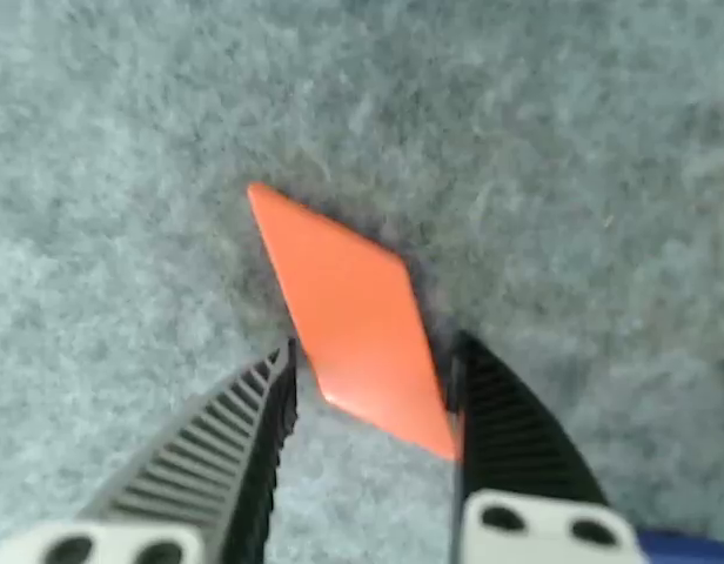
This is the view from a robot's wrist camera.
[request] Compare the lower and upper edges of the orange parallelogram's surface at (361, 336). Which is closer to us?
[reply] upper
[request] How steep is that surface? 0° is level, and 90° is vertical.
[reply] 8°
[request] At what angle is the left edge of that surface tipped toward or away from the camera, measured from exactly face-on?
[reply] 8° away
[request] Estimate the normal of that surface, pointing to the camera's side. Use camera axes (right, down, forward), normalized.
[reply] [-0.12, 0.37, -0.92]
